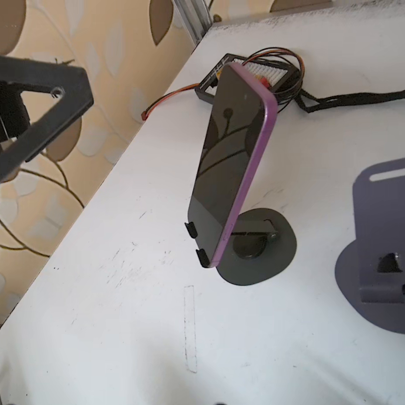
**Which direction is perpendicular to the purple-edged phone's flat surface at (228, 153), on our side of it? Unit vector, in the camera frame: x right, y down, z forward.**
x=-0.93, y=0.02, z=-0.37

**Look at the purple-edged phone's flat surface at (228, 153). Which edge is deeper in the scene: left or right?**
Left

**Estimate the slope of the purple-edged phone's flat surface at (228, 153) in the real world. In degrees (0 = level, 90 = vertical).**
49 degrees

